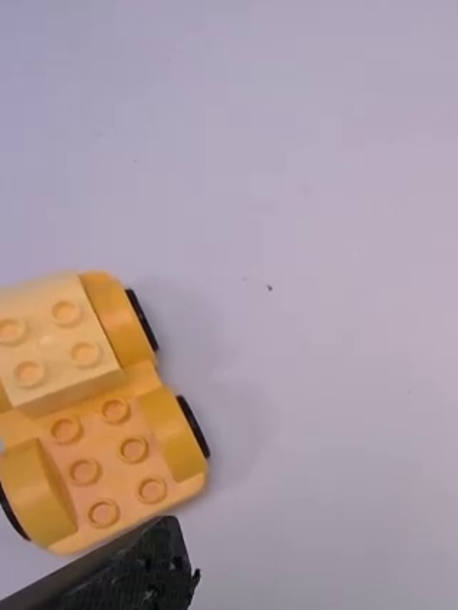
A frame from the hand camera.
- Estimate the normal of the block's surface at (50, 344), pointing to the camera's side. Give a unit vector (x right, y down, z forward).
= x=0.01, y=-0.38, z=-0.93
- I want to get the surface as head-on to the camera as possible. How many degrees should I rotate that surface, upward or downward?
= Turn it 19° down
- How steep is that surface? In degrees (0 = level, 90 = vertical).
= 1°
